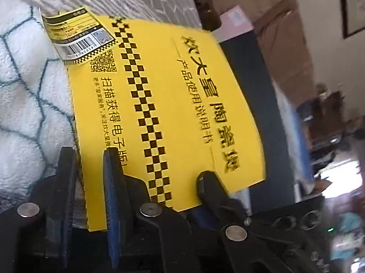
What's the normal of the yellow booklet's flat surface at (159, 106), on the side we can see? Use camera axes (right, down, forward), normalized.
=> (0.56, -0.25, -0.79)
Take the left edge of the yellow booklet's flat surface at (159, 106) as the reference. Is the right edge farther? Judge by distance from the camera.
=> Yes
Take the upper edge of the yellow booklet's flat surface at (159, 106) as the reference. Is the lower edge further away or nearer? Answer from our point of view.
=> Nearer
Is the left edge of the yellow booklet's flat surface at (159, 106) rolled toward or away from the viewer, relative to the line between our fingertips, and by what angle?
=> Toward the viewer by 15°
